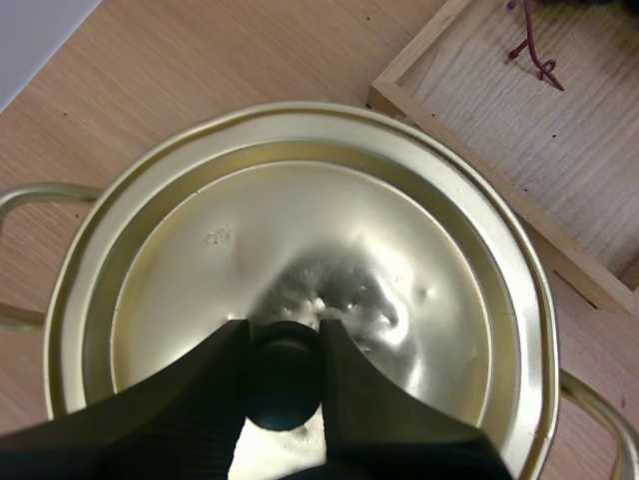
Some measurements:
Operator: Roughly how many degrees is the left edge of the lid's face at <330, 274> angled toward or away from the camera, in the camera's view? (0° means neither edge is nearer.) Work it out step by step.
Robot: Normal (right, down, forward): x=-0.12, y=-0.02, z=-0.99
Result: away by 5 deg
